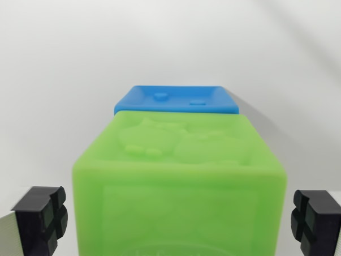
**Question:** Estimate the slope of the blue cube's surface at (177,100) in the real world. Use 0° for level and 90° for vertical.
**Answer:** 89 deg

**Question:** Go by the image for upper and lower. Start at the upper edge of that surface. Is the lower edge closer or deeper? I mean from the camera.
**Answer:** Closer

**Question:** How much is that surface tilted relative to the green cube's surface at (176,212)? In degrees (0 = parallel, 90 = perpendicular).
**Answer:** 88 deg

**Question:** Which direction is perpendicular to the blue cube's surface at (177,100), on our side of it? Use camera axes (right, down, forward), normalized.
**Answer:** x=0.02, y=-0.95, z=-0.31

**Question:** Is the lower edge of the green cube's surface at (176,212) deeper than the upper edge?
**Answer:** Yes

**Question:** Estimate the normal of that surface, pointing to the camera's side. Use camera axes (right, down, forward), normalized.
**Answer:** x=-0.03, y=0.28, z=-0.96

